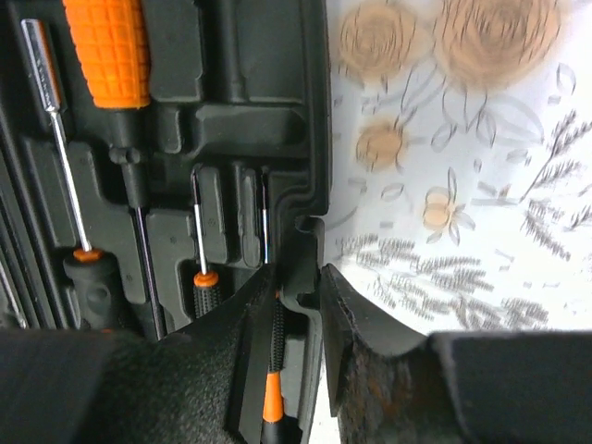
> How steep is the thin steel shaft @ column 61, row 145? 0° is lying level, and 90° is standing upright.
4°.
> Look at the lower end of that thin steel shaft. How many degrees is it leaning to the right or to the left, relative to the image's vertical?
Right by 13°.
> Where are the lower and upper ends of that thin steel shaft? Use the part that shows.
column 86, row 251 and column 30, row 19
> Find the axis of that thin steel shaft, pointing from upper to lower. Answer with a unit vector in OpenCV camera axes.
(0.04, 0.95, 0.31)
